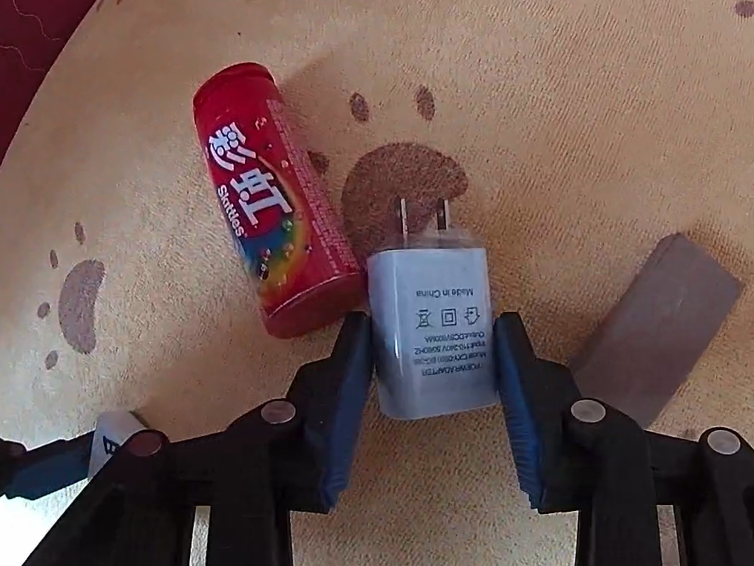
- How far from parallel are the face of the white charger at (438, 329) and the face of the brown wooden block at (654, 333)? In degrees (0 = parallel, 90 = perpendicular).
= 25 deg
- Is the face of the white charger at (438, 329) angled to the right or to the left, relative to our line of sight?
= right
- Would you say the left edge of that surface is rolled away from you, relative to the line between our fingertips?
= no
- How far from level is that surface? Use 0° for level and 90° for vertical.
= 25 deg
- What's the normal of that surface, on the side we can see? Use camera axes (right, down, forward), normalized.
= (0.14, -0.08, -0.99)
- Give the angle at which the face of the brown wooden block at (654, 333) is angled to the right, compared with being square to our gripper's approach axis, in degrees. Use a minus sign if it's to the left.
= -11
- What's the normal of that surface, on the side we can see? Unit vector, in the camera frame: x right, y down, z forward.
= (-0.29, -0.12, -0.95)
